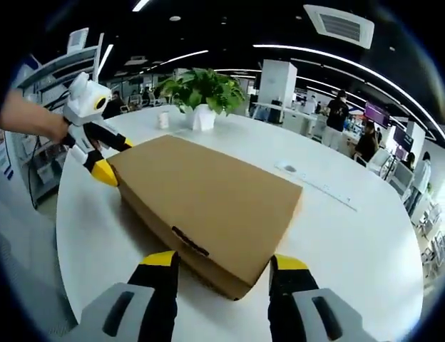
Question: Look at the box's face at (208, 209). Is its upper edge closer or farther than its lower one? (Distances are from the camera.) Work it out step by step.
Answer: Normal (right, down, forward): x=0.06, y=-0.85, z=-0.53
Result: Farther.

